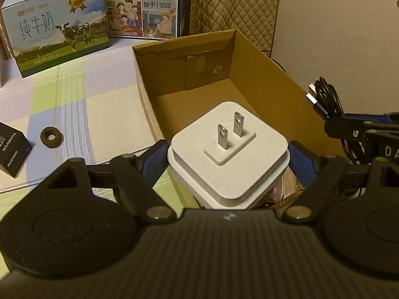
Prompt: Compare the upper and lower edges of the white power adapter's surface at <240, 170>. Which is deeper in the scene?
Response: Upper

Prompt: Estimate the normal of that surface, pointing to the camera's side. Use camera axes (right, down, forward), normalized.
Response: (-0.02, -0.57, -0.82)

